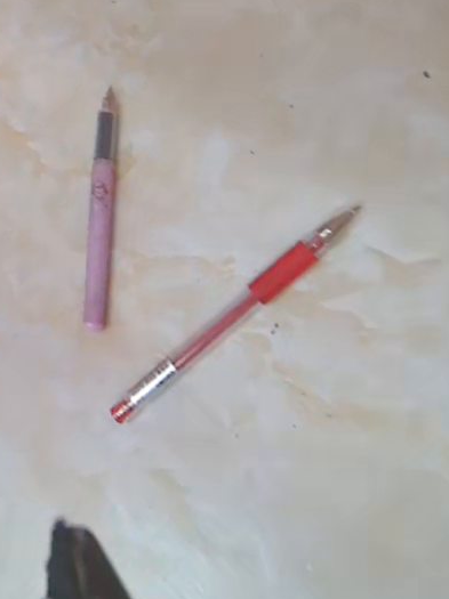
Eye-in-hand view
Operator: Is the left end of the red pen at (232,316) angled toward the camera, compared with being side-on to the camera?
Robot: No.
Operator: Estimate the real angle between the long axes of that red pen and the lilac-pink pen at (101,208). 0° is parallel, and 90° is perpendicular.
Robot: 51 degrees.
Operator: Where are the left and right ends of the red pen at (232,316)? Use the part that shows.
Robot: (112,418) and (359,208)
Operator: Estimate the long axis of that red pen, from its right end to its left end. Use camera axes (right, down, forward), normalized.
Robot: (-0.75, 0.64, 0.19)
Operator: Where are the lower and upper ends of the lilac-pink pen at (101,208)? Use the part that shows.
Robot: (94,330) and (109,88)
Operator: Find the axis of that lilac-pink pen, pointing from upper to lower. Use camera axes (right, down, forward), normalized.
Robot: (-0.04, 0.98, -0.18)
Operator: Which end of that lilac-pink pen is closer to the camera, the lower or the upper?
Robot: The lower end.
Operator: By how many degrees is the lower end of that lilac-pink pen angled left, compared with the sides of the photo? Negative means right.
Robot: 4
